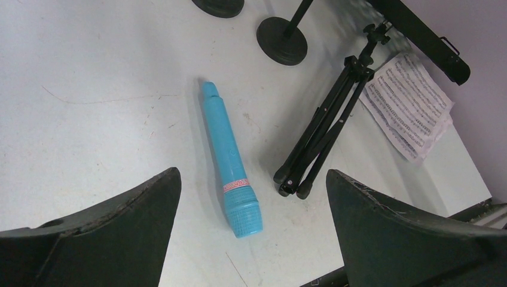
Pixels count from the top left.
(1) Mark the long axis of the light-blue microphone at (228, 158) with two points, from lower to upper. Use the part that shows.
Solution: (250, 234) and (206, 82)
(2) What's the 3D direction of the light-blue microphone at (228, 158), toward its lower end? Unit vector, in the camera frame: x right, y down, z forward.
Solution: x=0.30, y=0.89, z=-0.35
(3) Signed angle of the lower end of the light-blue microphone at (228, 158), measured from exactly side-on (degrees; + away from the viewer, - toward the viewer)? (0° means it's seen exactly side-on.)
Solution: -21
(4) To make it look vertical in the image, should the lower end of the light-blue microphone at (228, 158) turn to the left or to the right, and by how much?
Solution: Turn it 16° left
